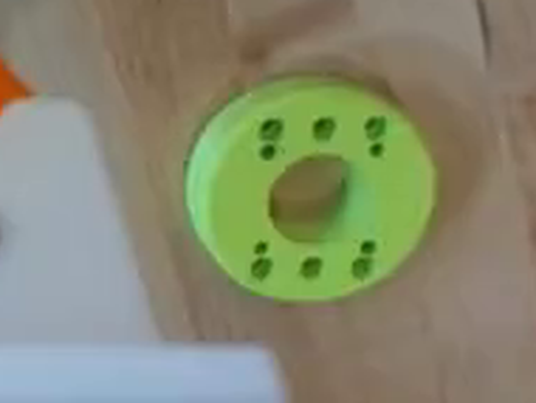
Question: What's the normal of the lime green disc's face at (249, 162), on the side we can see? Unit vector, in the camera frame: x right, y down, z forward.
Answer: (0.37, 0.38, -0.85)

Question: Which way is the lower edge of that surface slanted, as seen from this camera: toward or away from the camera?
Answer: Away from the camera

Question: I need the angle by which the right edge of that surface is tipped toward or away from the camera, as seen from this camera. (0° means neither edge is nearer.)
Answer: 22 degrees away from the camera

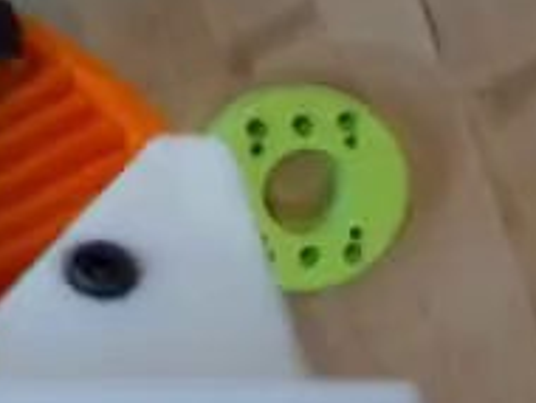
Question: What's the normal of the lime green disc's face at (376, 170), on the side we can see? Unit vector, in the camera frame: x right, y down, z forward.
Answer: (0.33, 0.25, -0.91)

